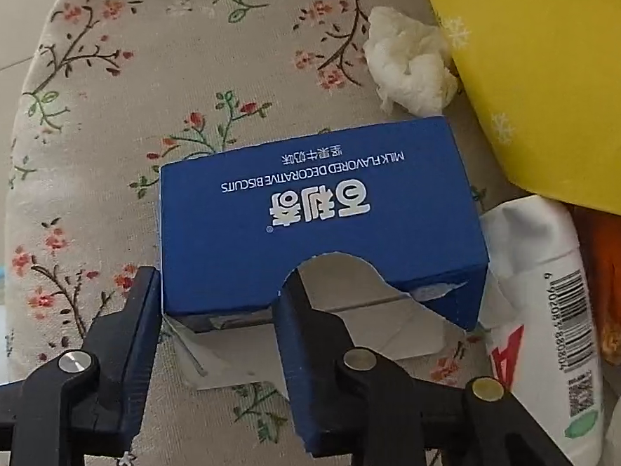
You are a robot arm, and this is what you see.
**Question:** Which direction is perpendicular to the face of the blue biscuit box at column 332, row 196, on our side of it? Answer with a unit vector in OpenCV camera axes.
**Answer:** [-0.03, -0.35, -0.93]

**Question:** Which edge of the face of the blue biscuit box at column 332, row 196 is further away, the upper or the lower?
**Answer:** upper

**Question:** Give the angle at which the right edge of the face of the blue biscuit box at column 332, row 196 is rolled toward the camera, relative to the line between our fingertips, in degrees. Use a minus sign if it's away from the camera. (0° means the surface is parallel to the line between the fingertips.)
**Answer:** 13

